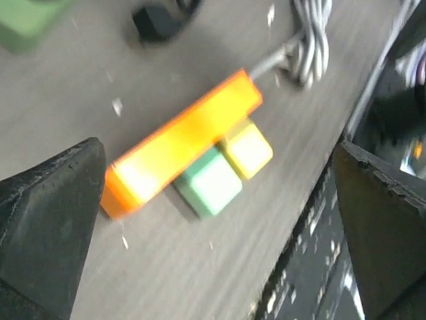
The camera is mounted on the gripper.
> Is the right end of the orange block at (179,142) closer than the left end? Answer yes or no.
No
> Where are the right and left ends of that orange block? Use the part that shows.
(252,81) and (102,207)
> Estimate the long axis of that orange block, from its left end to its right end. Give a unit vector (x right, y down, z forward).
x=0.61, y=-0.58, z=0.55
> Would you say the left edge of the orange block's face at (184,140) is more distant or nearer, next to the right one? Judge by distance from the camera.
Nearer
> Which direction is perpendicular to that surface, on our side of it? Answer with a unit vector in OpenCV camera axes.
x=0.52, y=-0.24, z=-0.82
